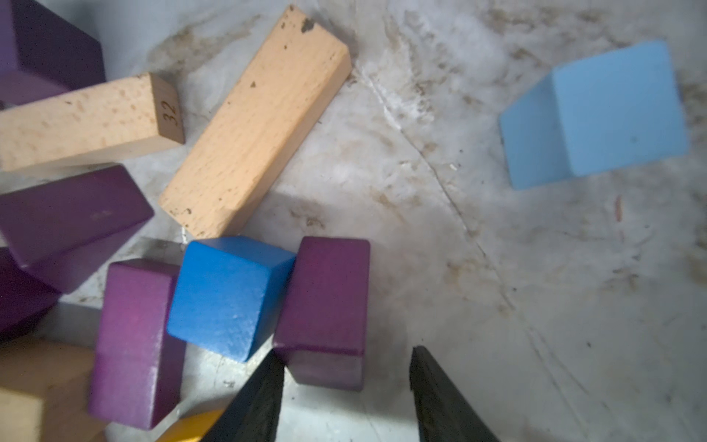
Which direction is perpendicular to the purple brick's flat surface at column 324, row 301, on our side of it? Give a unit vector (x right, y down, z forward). [-0.01, -0.66, -0.75]
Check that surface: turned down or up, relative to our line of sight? Up.
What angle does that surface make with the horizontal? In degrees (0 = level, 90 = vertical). 41 degrees.
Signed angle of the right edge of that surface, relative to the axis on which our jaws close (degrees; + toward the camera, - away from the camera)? 1
